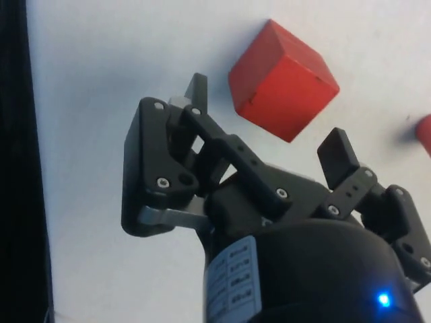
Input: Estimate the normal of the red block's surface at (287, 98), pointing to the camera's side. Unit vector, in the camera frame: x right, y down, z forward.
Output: [0.04, 0.66, -0.75]
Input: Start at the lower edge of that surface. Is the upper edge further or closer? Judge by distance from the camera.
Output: closer
